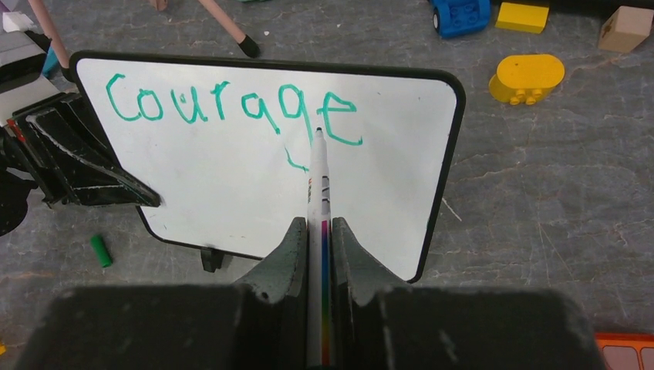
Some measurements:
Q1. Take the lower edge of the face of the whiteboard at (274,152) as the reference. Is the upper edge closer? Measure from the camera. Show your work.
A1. Normal (right, down, forward): x=-0.21, y=0.59, z=-0.78
Result: Yes.

